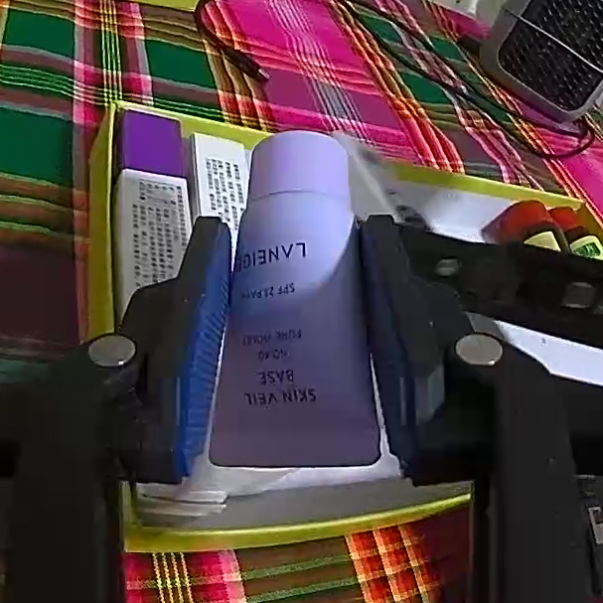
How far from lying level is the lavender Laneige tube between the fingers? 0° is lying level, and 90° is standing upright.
13°
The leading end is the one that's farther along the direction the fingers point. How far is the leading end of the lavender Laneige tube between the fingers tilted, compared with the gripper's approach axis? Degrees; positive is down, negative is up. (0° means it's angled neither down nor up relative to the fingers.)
-31
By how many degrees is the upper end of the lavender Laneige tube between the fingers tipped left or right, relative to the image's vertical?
Right by 1°
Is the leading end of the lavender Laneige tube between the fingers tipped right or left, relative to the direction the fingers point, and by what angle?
Right by 1°
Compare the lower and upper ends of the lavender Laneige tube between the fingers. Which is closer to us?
Lower
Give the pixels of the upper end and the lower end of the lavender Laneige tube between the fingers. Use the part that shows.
297,131 and 292,468
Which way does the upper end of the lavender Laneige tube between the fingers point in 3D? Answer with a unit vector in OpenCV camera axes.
[0.01, -0.92, 0.38]
